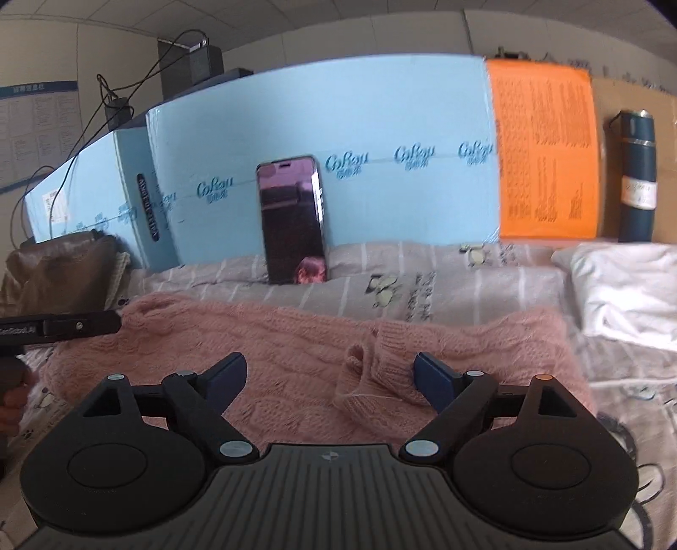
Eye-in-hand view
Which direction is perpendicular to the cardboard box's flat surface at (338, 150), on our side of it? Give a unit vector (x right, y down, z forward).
(0.02, 0.37, -0.93)

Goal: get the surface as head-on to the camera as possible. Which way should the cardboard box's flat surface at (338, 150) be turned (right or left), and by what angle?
turn it left by 1 degree

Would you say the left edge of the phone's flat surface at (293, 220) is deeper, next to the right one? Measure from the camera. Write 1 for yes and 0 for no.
1

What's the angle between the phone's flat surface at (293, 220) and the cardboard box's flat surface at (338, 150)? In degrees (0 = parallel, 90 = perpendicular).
16 degrees

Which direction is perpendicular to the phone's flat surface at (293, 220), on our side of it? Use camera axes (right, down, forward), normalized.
(-0.11, 0.14, -0.98)

